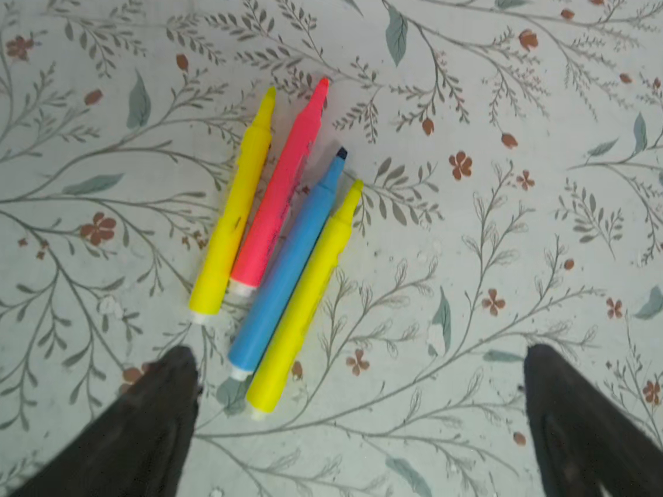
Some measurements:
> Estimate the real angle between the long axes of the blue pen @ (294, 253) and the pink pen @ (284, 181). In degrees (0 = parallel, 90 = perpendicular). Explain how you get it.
Ends: upper (345, 148); lower (234, 378)
Axis, lower to upper (right, down, forward): [0.44, -0.90, 0.04]
Other ends: upper (325, 77); lower (238, 295)
Other axis, lower to upper: [0.34, -0.94, 0.05]
Result: 6°.
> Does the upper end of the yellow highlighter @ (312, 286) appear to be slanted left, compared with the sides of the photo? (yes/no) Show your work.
Ends: upper (359, 180); lower (253, 416)
Result: No.
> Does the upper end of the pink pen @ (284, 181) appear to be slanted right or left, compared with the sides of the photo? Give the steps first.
Ends: upper (325, 77); lower (238, 295)
Result: Right.
